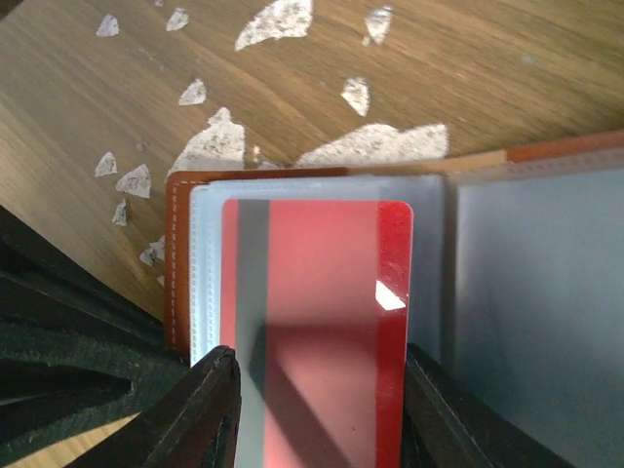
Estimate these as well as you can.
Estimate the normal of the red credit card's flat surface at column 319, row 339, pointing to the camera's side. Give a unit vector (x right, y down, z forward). x=-0.44, y=0.01, z=-0.90
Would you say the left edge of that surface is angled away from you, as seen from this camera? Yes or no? yes
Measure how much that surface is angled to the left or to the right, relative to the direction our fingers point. to the left by 28°
